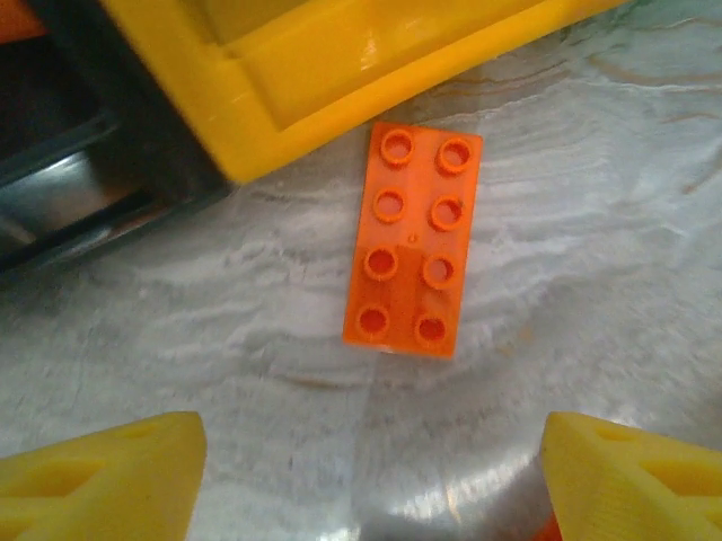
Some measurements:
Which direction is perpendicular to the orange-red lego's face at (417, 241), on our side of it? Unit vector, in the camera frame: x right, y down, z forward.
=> x=-0.01, y=-0.04, z=-1.00
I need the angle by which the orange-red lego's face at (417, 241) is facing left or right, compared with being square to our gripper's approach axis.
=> right by 1 deg
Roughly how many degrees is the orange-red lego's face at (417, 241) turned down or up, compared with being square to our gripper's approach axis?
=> up by 28 deg
